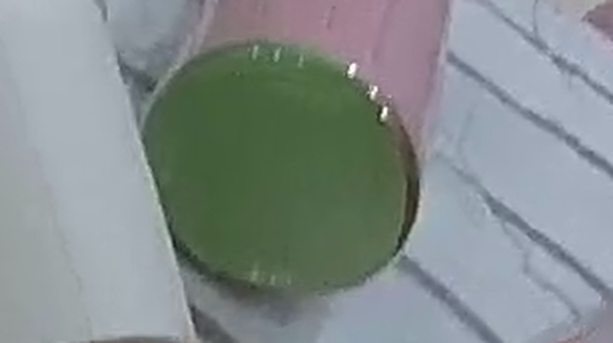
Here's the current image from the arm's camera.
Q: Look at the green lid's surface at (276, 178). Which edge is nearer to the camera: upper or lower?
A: The upper edge
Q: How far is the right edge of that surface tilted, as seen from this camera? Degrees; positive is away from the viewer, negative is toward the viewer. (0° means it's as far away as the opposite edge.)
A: -9
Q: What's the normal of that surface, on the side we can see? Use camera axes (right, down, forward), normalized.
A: x=-0.11, y=0.45, z=-0.88
